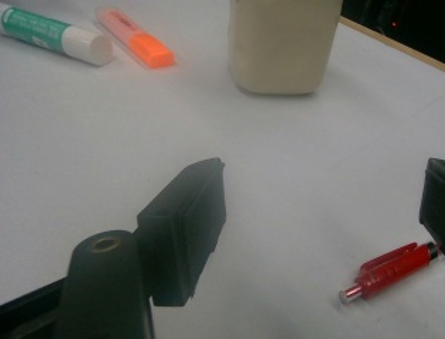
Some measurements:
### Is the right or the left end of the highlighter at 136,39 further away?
Left

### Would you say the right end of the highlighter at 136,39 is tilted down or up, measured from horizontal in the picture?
Down

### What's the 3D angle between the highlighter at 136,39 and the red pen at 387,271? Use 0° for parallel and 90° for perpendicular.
74°

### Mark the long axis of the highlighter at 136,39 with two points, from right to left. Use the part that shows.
170,66 and 97,8

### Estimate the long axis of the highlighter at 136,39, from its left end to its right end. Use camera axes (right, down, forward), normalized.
x=0.61, y=0.57, z=-0.55

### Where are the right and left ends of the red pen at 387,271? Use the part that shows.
435,242 and 340,298

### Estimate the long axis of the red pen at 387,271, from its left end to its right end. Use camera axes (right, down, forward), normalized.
x=0.93, y=-0.28, z=0.23

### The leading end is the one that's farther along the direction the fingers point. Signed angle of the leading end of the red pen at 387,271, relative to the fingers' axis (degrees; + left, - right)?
-59

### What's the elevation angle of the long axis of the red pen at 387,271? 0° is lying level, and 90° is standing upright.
4°

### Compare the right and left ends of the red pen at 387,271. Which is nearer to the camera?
Left

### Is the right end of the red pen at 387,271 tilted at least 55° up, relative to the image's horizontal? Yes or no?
No

